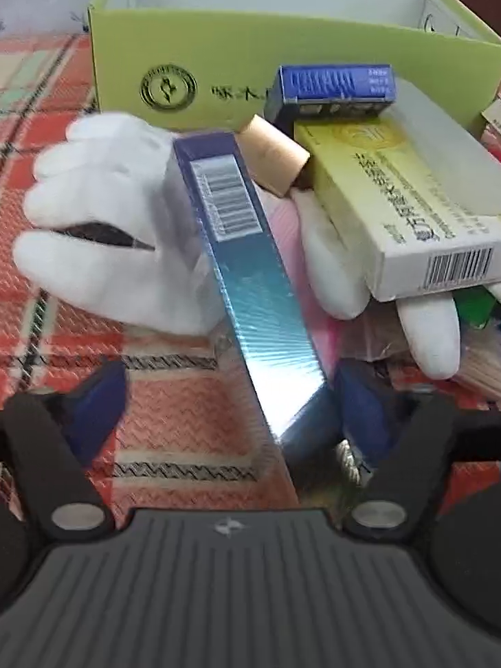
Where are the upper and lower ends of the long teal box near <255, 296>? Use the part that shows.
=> <193, 132> and <315, 459>
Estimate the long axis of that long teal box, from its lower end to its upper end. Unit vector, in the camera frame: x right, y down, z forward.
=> [-0.34, -0.93, 0.16]
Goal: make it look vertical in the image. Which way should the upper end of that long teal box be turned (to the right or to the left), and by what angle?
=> Turn it to the right by 20 degrees.
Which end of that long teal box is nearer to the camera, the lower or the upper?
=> The lower end.
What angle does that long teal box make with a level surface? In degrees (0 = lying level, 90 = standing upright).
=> 22 degrees.
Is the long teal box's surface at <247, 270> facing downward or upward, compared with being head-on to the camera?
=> Upward.
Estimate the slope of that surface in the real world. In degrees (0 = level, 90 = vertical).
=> 24 degrees.
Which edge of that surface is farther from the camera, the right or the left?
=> The right edge.
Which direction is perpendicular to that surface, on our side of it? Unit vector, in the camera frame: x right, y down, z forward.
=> [0.20, -0.21, -0.96]
